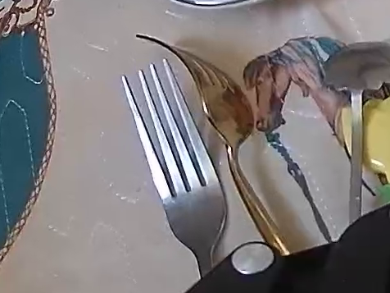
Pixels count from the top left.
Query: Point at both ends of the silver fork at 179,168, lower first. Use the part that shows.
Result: 221,268 and 146,64
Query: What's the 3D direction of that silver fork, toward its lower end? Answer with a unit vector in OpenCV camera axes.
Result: (0.31, 0.85, -0.43)
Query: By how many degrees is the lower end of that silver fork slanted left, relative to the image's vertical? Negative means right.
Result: -20
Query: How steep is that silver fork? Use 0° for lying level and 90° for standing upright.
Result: 4 deg.
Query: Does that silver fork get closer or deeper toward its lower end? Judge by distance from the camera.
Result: Closer.
